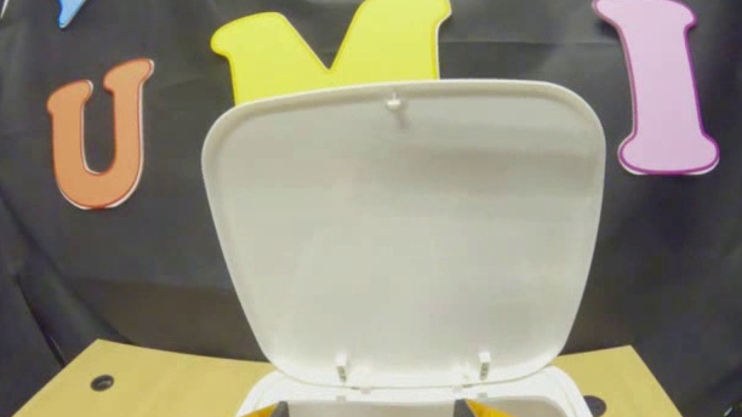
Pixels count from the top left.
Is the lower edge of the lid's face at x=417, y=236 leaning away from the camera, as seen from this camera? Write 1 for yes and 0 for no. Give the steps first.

Normal (right, down, forward): x=-0.08, y=0.34, z=-0.94
Result: 1

